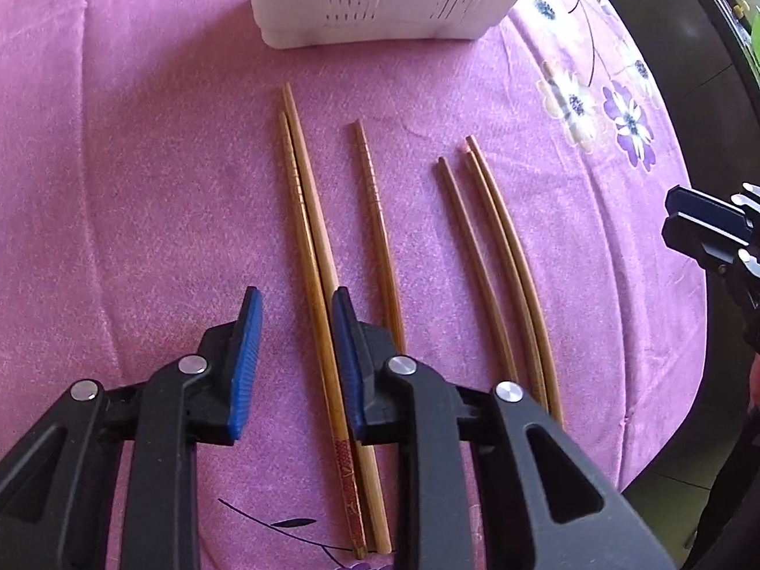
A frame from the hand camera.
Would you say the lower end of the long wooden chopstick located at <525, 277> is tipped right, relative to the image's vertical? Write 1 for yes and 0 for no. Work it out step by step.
Ends: lower <557, 425>; upper <468, 135>
Result: 1

